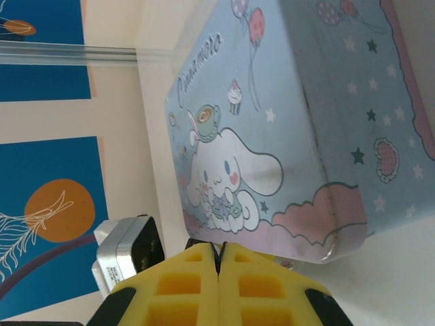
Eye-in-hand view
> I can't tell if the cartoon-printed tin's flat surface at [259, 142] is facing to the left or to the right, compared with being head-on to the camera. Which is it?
To the left
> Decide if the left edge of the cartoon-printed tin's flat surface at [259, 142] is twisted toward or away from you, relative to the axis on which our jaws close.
Away from me
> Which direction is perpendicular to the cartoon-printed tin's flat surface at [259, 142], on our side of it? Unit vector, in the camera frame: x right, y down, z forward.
[-0.90, 0.13, -0.42]
